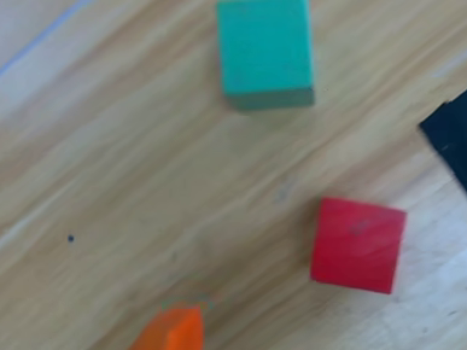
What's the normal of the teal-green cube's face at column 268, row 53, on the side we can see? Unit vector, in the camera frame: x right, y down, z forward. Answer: [-0.18, -0.07, -0.98]
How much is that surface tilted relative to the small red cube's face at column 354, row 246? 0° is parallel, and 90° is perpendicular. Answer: 1 degree.
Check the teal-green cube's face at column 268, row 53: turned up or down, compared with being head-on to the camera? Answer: Up.
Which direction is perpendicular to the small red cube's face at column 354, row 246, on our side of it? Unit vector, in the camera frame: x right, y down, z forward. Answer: [-0.21, -0.08, -0.97]
